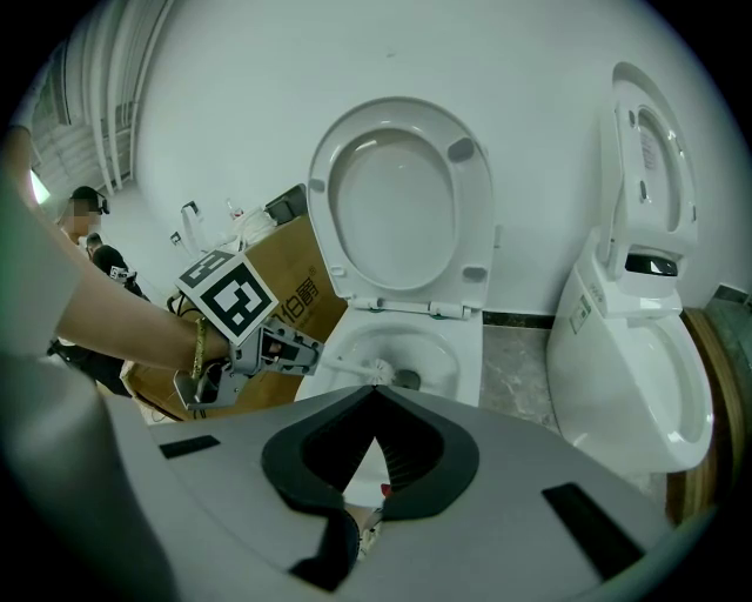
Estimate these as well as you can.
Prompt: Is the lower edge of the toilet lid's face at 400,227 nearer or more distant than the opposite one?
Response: more distant

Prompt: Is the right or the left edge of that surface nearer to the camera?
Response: the right edge

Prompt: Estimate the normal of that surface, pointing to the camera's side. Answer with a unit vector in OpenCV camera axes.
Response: [-0.40, 0.55, -0.73]

